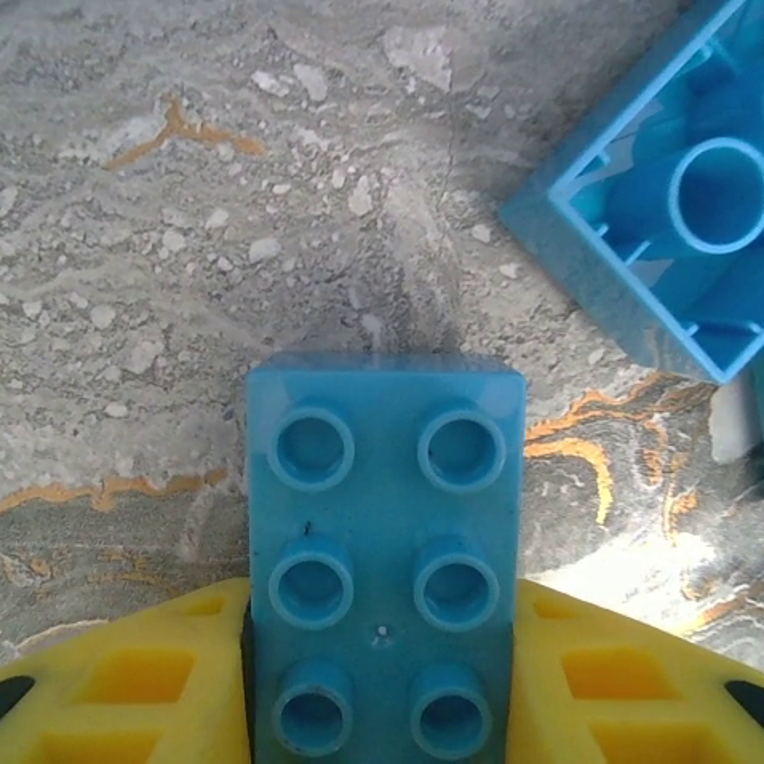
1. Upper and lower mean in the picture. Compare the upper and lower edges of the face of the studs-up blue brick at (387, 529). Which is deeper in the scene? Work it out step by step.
Normal (right, down, forward): (0.04, 0.12, -0.99)
Result: The lower edge.
